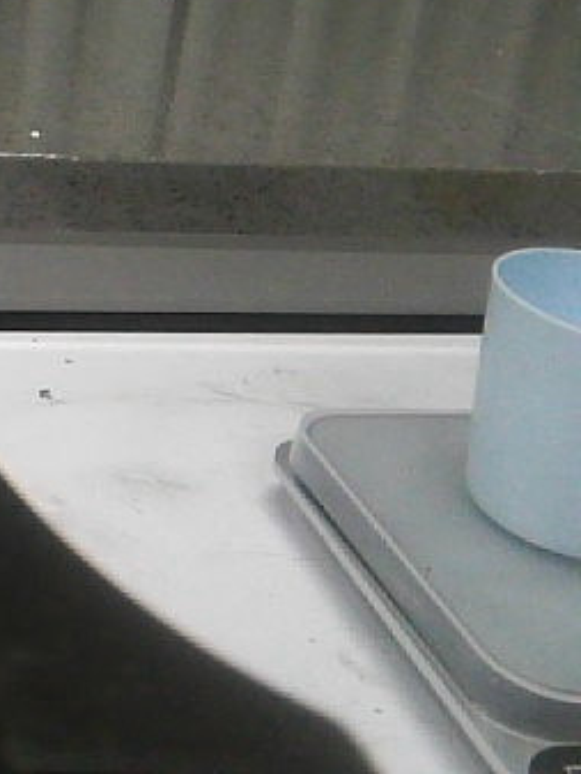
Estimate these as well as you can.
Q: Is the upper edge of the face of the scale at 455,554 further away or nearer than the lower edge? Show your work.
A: Normal (right, down, forward): (0.20, -0.85, -0.48)
Result: further away
